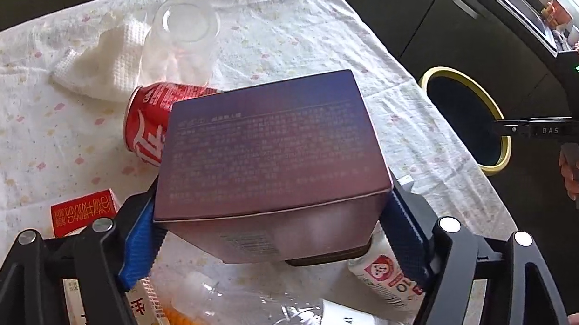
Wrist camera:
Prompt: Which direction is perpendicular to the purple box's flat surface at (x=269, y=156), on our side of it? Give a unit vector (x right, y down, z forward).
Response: x=-0.14, y=-0.42, z=-0.89

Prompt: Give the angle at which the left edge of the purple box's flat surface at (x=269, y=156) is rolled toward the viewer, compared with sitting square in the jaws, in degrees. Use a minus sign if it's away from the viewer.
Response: -12

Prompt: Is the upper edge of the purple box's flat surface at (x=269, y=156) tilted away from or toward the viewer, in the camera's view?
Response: Away

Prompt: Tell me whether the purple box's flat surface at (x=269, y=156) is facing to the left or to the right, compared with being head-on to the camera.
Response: Left

